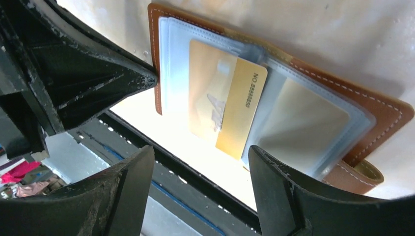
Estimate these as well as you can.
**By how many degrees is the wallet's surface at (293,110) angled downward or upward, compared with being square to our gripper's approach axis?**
up by 13 degrees

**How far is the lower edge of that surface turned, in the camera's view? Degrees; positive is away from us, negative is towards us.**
29

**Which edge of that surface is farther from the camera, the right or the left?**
left

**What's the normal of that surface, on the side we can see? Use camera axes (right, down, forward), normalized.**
(-0.54, 0.49, -0.69)

